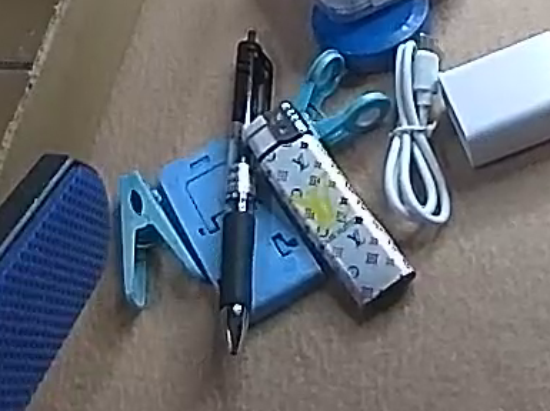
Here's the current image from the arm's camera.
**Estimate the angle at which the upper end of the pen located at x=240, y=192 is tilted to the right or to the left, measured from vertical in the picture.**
Right by 4 degrees.

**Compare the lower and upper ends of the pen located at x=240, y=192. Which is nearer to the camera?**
Lower.

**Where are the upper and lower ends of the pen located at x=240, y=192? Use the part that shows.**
x=255, y=30 and x=231, y=353

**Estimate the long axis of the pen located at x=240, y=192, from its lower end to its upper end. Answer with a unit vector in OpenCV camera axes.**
[0.05, -0.84, 0.53]

